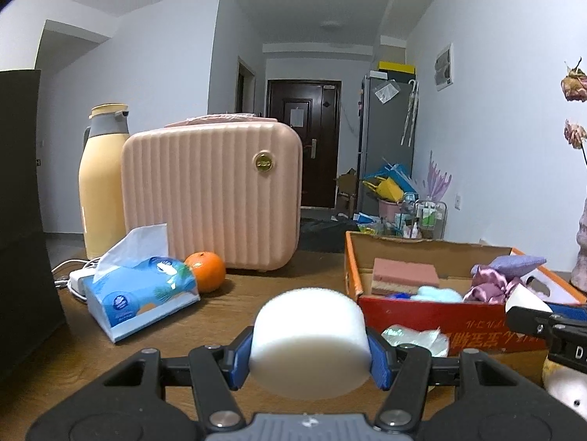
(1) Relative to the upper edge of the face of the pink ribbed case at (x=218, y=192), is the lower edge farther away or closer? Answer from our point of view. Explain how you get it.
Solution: Normal (right, down, forward): [-0.08, 0.23, -0.97]
Result: Farther away.
